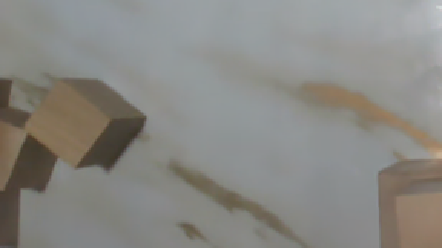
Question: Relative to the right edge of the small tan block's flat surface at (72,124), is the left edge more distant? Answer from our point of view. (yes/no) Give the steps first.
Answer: Normal (right, down, forward): (-0.39, 0.05, -0.92)
Result: yes

